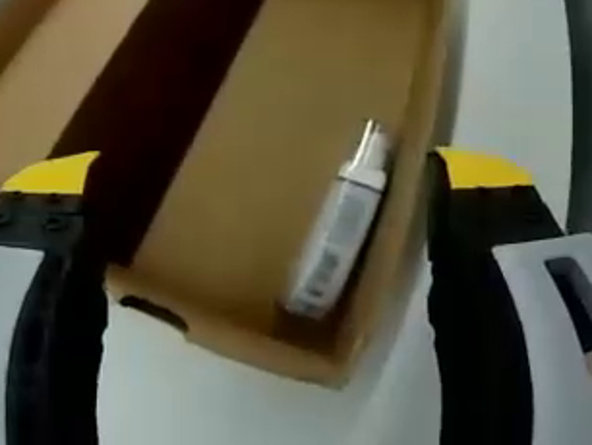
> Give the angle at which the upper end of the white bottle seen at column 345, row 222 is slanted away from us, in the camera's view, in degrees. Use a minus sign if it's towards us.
14
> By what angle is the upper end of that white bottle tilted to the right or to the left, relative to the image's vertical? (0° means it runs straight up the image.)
23 deg to the right.
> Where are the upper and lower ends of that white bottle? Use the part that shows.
column 383, row 124 and column 300, row 315
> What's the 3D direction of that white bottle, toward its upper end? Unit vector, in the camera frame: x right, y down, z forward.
[0.41, -0.89, 0.19]
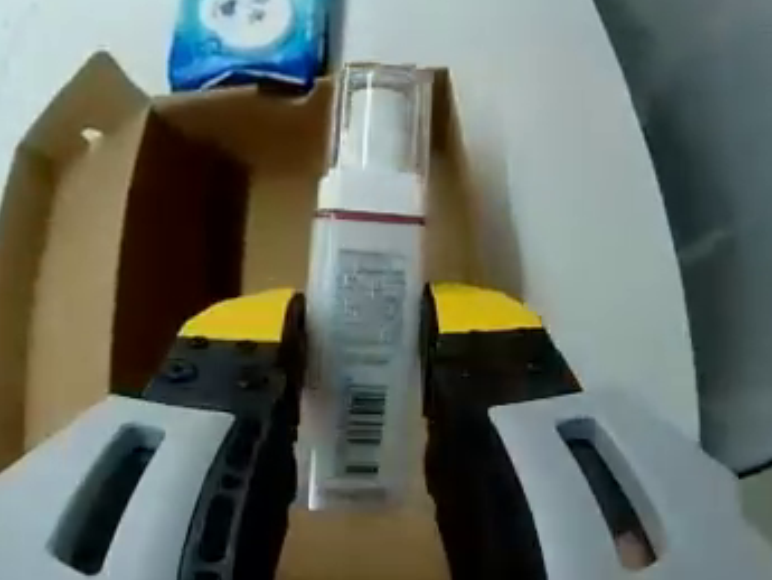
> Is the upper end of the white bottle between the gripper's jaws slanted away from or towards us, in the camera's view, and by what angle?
4 deg away from us.
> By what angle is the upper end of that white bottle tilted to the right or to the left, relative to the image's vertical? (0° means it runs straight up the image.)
4 deg to the right.
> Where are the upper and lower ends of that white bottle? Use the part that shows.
column 382, row 66 and column 350, row 511
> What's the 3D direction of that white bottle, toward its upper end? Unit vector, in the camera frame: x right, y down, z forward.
[0.06, -1.00, 0.06]
